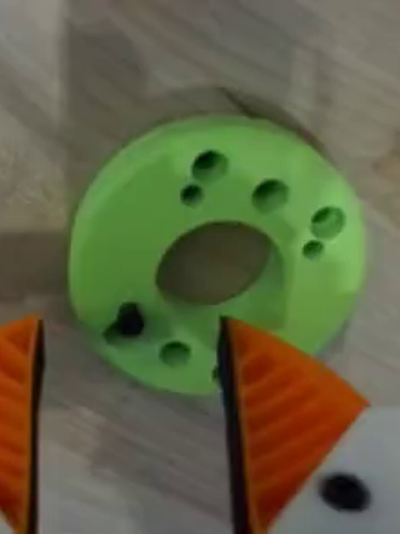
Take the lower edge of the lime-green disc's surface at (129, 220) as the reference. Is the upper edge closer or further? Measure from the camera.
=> Closer.
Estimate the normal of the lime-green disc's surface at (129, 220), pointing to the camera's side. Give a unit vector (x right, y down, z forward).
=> [0.15, 0.45, -0.88]
